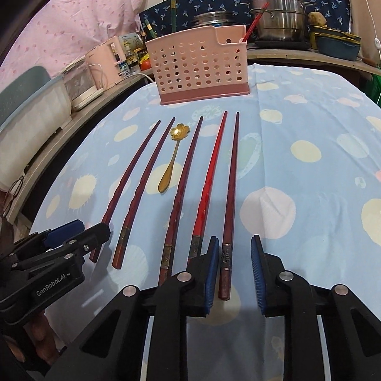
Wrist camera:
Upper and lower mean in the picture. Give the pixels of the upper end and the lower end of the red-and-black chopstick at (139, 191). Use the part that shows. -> (174, 117) and (116, 268)
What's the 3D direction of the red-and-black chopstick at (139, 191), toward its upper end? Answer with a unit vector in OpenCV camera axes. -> (0.16, -0.78, 0.61)
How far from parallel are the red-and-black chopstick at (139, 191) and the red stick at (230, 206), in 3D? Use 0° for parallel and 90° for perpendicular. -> 2 degrees.
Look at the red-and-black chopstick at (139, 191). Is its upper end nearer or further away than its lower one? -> Further away.
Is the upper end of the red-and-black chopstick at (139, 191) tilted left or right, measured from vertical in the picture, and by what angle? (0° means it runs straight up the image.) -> Right by 21 degrees.
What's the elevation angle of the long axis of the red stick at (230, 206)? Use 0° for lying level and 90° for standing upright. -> 0 degrees.
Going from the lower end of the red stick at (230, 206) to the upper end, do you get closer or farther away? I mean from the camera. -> Farther away.
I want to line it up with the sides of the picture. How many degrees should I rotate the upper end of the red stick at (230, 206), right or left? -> Turn it left by 4 degrees.
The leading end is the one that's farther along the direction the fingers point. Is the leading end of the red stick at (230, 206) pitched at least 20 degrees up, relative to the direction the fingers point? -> Yep.
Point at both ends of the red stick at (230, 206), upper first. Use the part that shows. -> (238, 112) and (223, 300)
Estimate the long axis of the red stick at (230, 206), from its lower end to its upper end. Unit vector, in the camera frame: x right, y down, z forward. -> (0.20, -0.78, 0.60)
